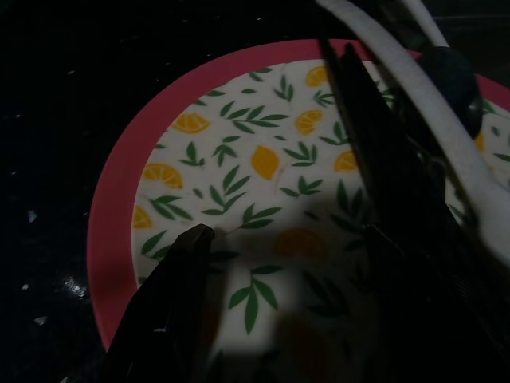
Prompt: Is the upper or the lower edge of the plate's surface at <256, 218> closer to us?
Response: Lower

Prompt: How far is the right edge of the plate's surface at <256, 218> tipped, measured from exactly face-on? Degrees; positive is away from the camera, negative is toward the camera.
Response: 5

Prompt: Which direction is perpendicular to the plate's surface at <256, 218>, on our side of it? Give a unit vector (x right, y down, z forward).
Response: [0.08, -0.54, -0.84]

